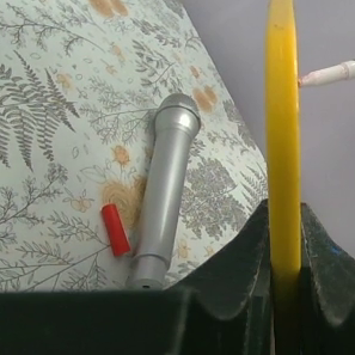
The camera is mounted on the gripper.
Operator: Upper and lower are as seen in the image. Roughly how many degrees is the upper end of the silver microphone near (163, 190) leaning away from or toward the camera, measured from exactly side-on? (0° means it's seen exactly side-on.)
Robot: Away from the camera by 45°.
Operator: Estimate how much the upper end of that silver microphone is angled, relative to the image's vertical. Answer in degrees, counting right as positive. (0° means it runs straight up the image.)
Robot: 11
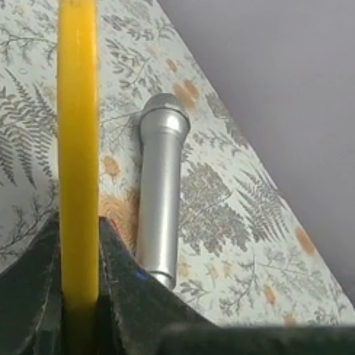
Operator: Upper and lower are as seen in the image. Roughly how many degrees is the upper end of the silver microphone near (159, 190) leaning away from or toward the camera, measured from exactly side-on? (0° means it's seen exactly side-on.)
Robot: Away from the camera by 45°.
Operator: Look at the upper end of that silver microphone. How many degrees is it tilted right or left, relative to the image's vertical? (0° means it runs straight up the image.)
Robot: Right by 2°.
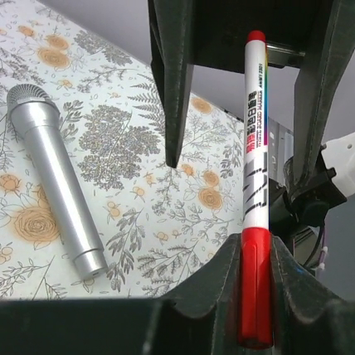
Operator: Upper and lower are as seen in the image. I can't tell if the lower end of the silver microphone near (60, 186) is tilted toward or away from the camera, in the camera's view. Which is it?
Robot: Toward the camera.
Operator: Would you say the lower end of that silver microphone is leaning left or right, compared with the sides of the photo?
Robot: Right.
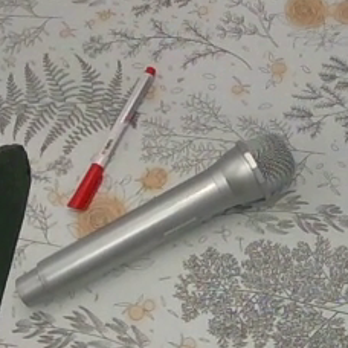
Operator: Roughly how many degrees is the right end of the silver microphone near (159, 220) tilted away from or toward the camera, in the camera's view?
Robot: Toward the camera by 8°.
